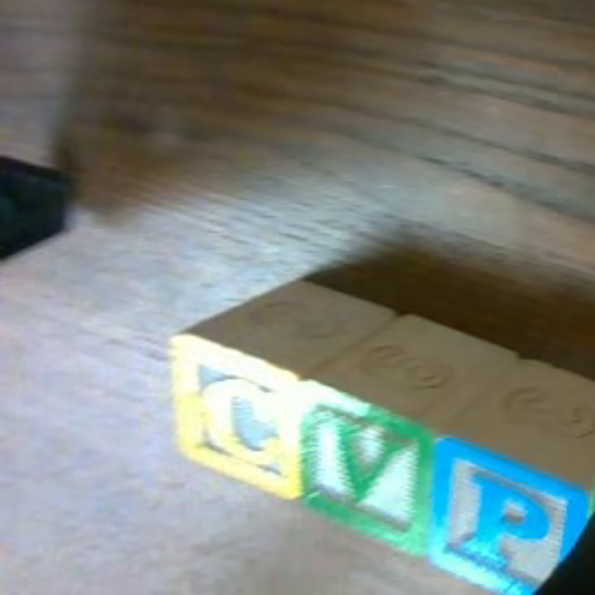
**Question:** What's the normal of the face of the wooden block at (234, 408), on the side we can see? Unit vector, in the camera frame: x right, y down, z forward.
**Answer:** x=-0.71, y=0.30, z=-0.63

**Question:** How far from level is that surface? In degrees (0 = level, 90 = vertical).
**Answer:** 3°

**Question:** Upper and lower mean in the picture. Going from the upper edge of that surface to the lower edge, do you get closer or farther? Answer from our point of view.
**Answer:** Farther

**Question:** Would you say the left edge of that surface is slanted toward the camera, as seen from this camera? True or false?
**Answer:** False

